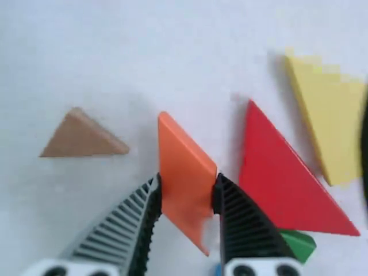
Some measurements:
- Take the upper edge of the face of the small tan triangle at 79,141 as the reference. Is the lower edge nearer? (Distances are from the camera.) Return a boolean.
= False
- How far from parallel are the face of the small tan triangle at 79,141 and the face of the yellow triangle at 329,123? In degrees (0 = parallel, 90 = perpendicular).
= 6 degrees.
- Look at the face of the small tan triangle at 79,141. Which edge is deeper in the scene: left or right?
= The left edge.
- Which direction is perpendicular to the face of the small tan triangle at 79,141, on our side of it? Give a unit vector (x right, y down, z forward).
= x=-0.08, y=0.46, z=-0.89
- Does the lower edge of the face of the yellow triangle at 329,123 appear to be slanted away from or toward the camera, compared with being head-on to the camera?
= Away from the camera.
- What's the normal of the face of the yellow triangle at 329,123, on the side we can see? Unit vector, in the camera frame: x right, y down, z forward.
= x=-0.02, y=0.37, z=-0.93
